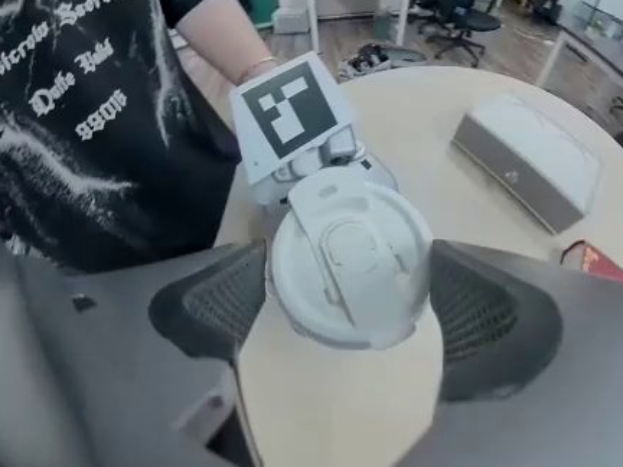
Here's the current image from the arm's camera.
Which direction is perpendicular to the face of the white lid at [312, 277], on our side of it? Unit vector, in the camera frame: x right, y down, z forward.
x=-0.24, y=-0.11, z=-0.96
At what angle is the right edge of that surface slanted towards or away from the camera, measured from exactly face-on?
Towards by 14°.
